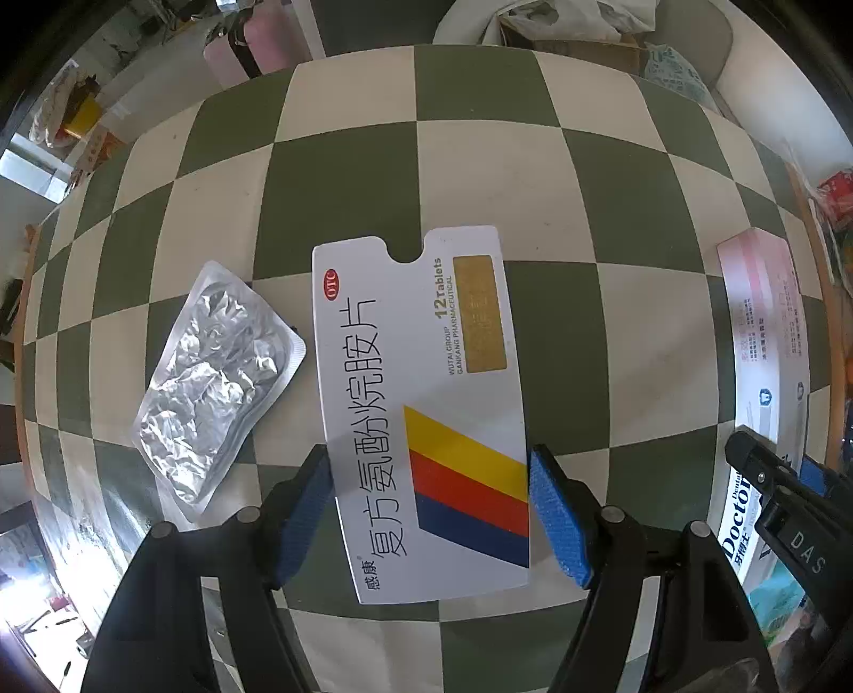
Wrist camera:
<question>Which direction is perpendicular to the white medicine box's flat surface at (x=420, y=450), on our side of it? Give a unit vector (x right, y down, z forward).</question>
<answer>x=-0.01, y=-0.12, z=-0.99</answer>
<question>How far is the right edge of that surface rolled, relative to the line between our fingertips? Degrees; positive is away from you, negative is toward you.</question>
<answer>-1</answer>
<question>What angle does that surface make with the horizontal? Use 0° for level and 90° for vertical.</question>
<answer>1°</answer>
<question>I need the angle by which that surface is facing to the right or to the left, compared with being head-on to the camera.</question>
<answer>2° to the left</answer>
